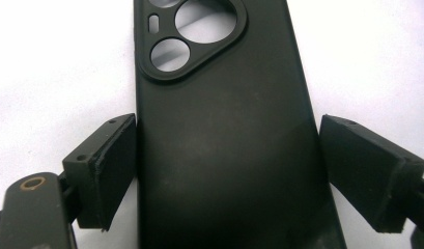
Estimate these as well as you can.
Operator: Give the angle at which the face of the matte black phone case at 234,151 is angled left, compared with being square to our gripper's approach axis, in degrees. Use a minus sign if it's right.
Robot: 2
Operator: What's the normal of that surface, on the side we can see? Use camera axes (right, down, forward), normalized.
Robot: x=0.00, y=-0.22, z=-0.97
